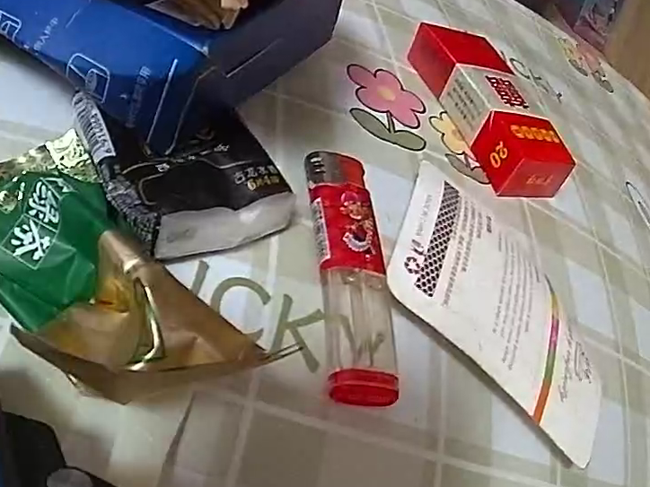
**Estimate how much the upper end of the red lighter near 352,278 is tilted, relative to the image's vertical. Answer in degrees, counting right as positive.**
-7

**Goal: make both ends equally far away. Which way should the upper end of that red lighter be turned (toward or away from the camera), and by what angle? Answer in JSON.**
{"turn": "toward", "degrees": 29}

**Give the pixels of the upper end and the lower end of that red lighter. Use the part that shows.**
328,148 and 362,411

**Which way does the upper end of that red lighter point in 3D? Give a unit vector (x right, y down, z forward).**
x=-0.13, y=-0.85, z=0.52

